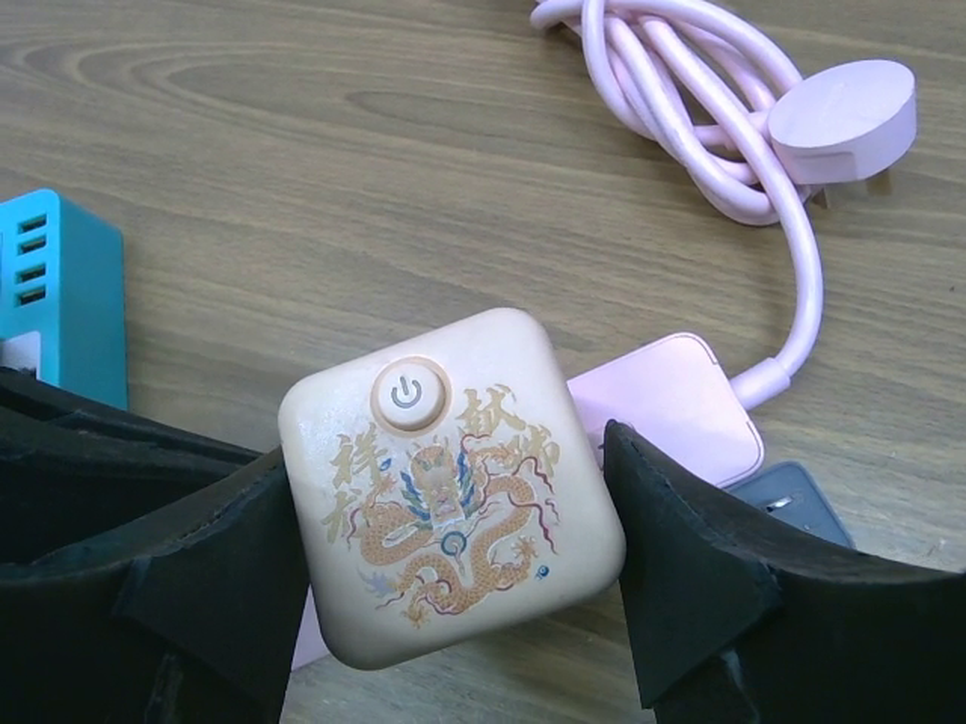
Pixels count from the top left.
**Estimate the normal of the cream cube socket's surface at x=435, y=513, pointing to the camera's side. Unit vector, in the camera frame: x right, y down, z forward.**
x=-0.02, y=-0.22, z=-0.98

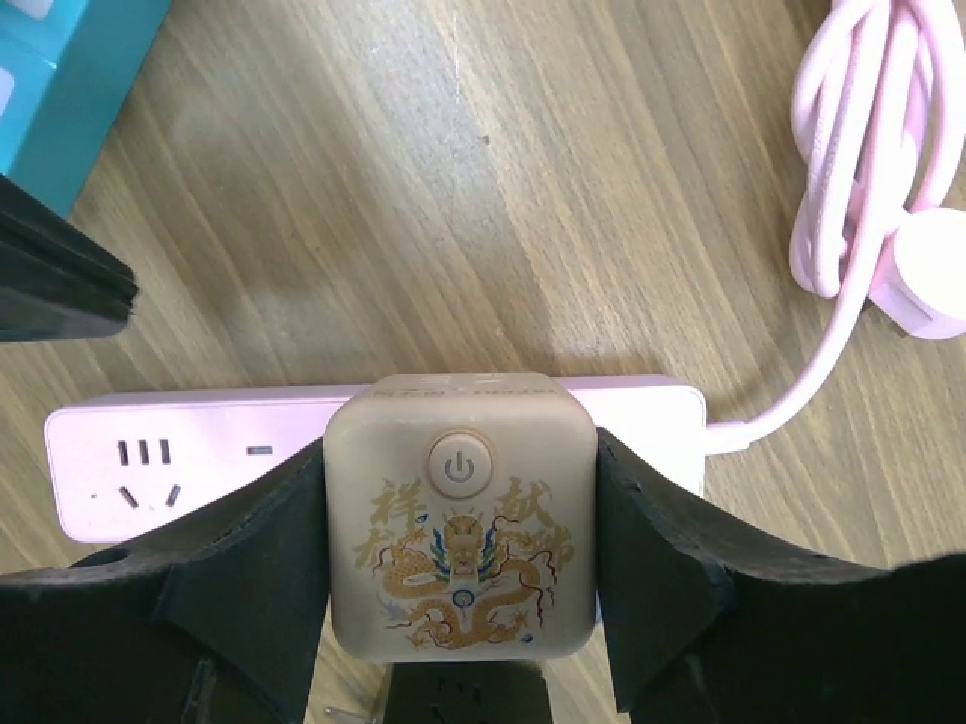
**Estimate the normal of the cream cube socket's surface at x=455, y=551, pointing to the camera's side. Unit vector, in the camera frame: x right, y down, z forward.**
x=0.03, y=0.03, z=-1.00

